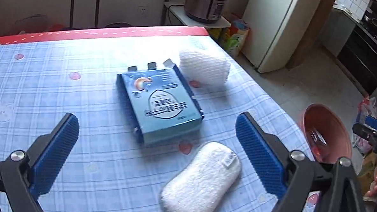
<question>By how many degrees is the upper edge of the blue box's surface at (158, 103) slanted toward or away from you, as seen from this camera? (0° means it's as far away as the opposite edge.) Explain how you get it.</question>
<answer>Normal (right, down, forward): x=0.32, y=-0.58, z=-0.75
Result: 36 deg away</answer>
